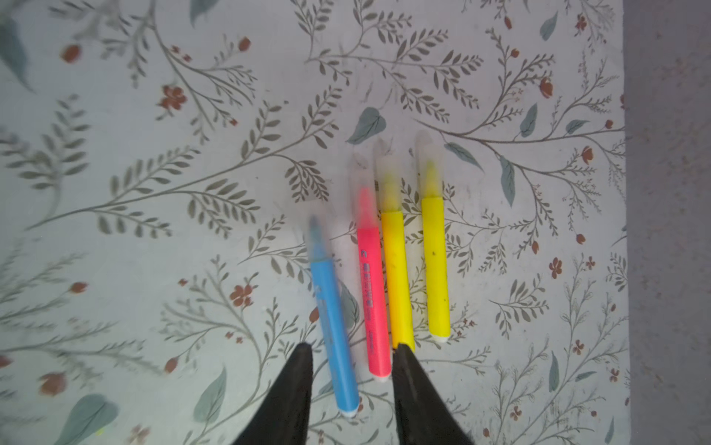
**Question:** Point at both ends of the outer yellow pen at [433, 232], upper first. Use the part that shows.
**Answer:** [427, 129] and [440, 341]

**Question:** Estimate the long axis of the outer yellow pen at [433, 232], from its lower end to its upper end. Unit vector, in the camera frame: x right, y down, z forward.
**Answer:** [-0.05, -1.00, 0.01]

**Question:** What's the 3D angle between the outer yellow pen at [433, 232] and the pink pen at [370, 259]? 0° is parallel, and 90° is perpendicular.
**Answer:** 4°.

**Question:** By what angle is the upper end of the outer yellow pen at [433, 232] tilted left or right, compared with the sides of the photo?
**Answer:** Left by 3°.

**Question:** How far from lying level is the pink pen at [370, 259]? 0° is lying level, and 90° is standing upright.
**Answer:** 3°.

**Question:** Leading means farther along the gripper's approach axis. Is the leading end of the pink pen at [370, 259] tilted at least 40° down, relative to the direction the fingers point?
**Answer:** No.

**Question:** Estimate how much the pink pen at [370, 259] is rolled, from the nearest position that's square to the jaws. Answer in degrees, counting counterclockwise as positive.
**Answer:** 6

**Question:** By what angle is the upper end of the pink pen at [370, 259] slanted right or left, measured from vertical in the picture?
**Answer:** Left by 6°.

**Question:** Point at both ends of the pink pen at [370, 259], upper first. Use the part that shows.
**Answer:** [360, 154] and [382, 380]

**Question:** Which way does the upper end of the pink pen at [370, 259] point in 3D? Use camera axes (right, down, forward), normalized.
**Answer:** [-0.10, -0.99, -0.03]

